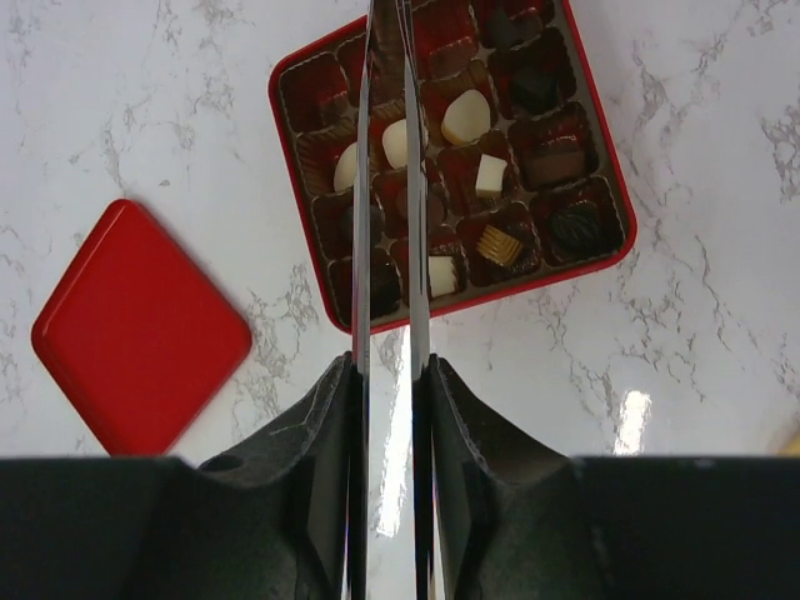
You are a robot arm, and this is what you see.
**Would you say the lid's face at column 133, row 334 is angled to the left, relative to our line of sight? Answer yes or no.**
yes

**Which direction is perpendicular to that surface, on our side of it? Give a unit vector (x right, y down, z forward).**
x=-0.33, y=0.03, z=-0.94

